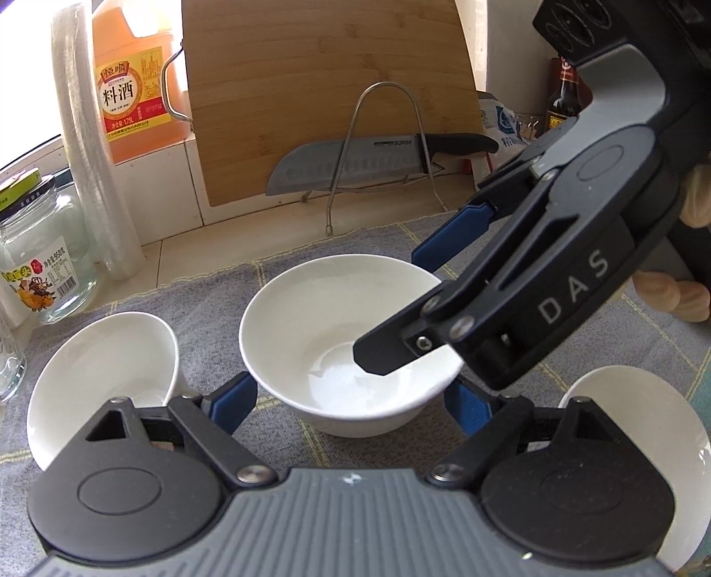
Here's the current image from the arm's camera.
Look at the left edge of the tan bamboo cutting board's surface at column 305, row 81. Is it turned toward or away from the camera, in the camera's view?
Toward.
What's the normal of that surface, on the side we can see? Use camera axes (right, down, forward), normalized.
x=0.44, y=0.26, z=-0.86
